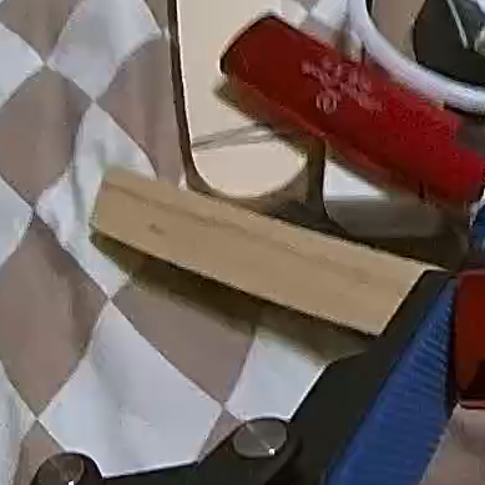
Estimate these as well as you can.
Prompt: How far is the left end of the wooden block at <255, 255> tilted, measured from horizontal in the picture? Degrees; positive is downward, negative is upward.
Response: -20

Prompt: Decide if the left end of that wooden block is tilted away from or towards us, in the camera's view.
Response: Away

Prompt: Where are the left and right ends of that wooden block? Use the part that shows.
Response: <97, 193> and <420, 308>

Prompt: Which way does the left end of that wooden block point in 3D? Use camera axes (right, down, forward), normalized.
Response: (-0.84, -0.26, 0.48)

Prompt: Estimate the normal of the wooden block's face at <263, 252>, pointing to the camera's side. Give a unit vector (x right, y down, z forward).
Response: (-0.43, -0.23, -0.88)

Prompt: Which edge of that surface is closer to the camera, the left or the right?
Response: Right

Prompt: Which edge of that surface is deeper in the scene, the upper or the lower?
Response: Upper

